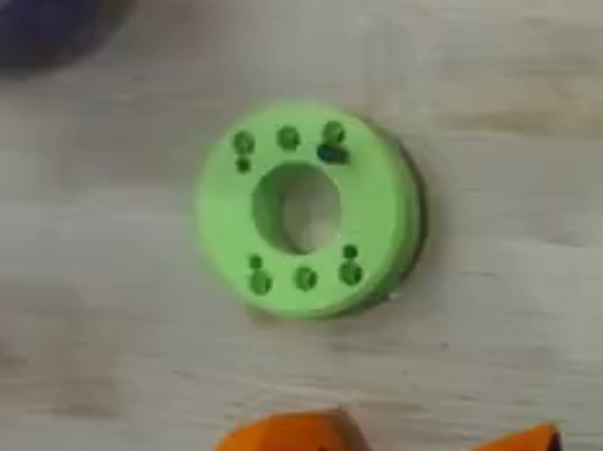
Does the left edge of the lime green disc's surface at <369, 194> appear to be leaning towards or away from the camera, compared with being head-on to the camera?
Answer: away
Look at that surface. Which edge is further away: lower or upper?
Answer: upper
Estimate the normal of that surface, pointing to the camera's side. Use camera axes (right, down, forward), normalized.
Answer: x=-0.47, y=-0.12, z=-0.87
